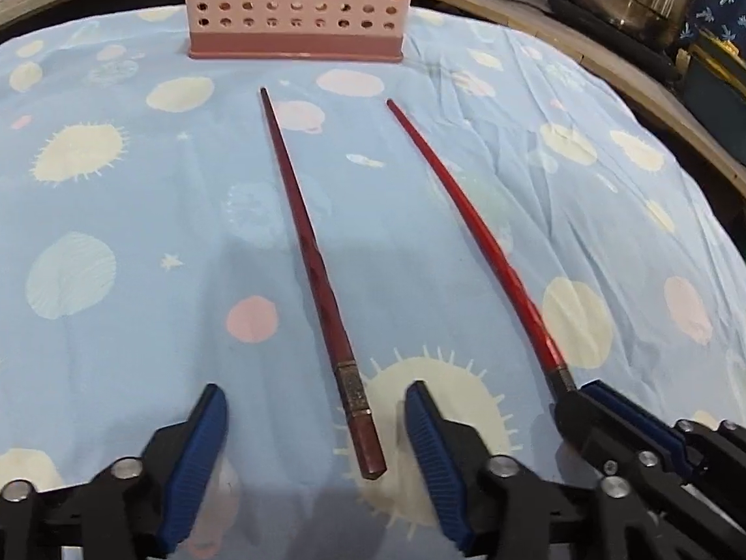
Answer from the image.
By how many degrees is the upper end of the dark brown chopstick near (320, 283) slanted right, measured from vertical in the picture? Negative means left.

-16

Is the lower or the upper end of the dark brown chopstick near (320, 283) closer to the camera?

Lower.

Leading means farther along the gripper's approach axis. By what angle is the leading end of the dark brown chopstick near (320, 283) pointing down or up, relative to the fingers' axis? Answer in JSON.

{"direction": "up", "degrees": 39}

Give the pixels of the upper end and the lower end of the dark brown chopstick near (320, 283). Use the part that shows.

(262, 88) and (377, 478)

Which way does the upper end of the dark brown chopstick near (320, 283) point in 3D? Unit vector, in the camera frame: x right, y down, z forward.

(-0.31, -0.78, 0.54)

